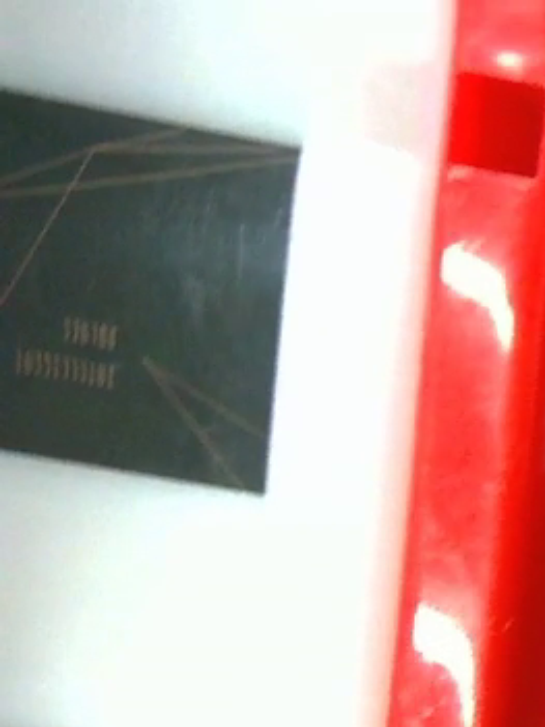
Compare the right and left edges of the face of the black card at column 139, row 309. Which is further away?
Left
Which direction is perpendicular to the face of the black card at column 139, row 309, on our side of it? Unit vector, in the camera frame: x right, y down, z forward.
[-0.53, 0.06, -0.84]
